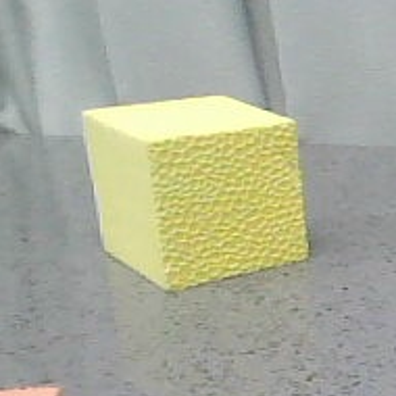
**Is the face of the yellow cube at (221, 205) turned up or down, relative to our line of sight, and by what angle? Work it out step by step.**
Normal (right, down, forward): (0.40, 0.22, -0.89)
Result: down by 14°

